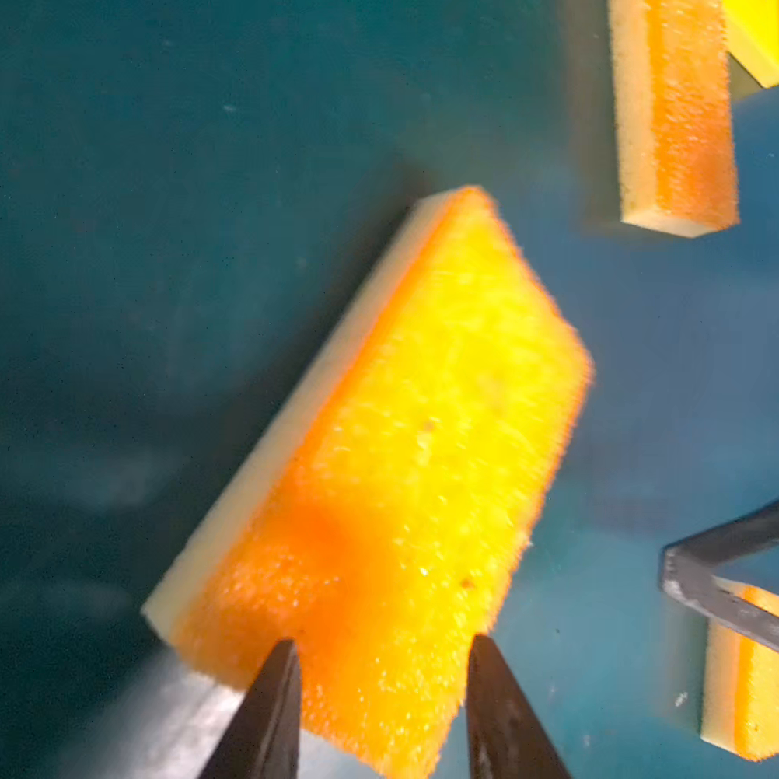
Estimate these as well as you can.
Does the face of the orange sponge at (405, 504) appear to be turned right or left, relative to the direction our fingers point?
right

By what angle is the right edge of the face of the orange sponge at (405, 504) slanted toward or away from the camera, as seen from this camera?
35° away

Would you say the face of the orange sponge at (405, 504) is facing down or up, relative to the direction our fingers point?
up

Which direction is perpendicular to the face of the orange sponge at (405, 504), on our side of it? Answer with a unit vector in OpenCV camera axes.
[0.55, -0.02, -0.84]

